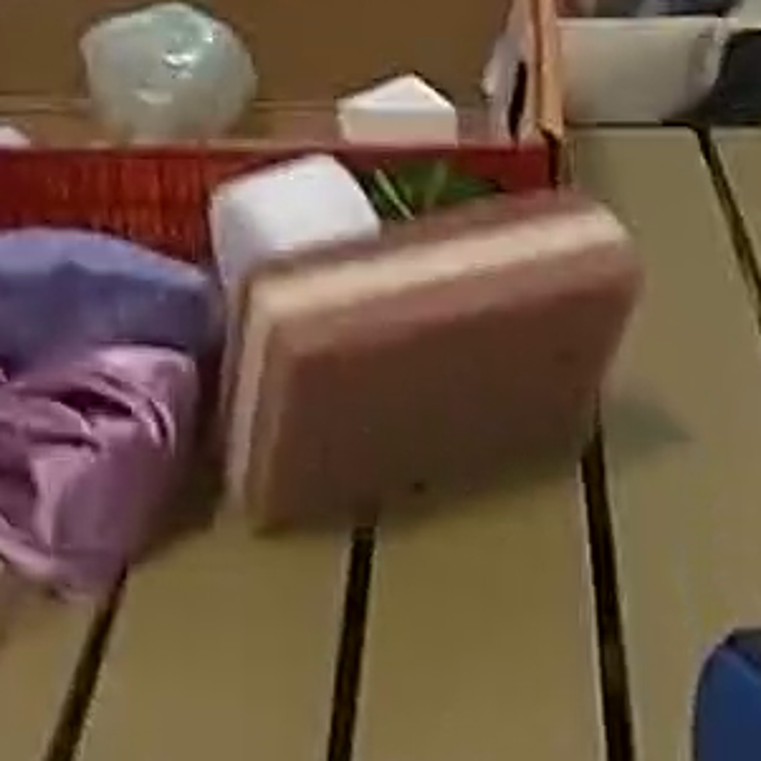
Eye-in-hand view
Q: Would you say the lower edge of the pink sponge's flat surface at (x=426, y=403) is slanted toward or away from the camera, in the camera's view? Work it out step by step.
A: Normal (right, down, forward): [0.37, 0.70, -0.62]
Result: Away.
